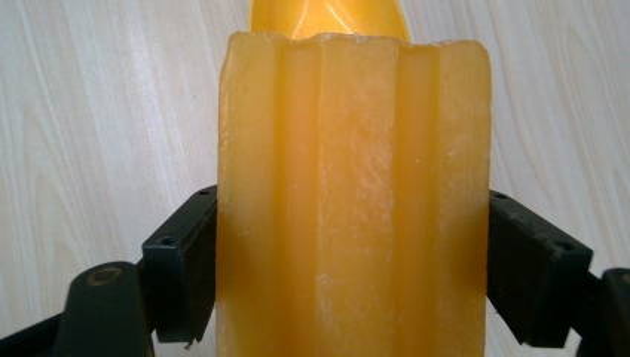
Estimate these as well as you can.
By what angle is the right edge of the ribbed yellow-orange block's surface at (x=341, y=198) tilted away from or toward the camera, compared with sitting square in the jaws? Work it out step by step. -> Normal (right, down, forward): x=0.00, y=0.00, z=-1.00
Line between the fingertips: x=1.00, y=0.01, z=0.01
Result: Toward by 1°.
